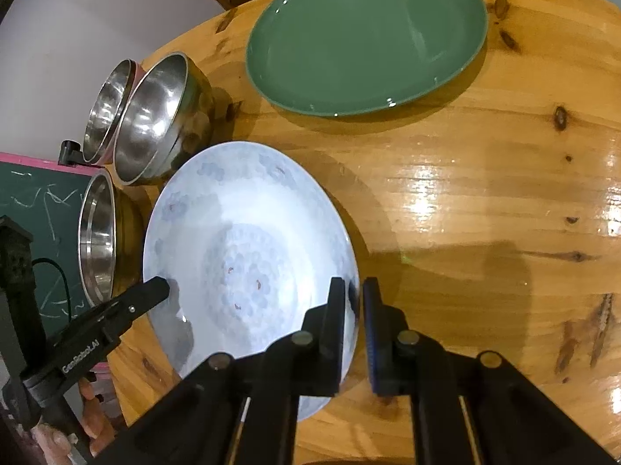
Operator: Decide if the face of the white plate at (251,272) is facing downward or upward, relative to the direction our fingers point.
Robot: Up
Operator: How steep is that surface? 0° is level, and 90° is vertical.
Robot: 1 deg
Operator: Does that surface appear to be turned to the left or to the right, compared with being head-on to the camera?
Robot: Left
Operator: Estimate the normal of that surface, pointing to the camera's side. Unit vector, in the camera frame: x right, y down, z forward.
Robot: x=-0.42, y=-0.04, z=-0.90
